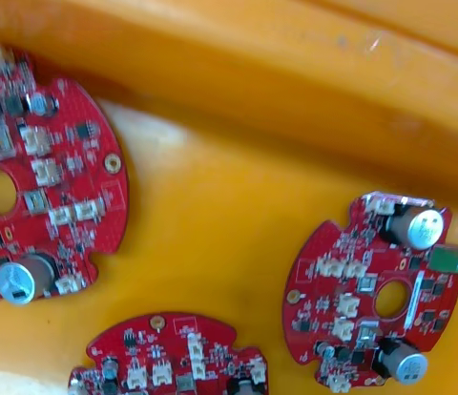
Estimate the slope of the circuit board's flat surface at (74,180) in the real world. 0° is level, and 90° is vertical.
6°
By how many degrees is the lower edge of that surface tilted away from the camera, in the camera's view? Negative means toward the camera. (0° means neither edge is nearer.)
2
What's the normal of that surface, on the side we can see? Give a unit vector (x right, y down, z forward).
(0.00, 0.06, -1.00)
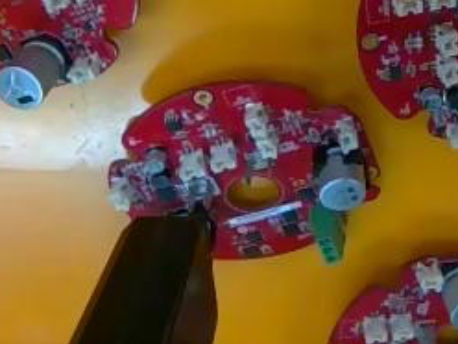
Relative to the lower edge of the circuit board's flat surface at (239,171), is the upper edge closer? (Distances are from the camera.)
yes
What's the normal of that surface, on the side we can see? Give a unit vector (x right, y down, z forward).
(-0.04, 0.75, -0.66)
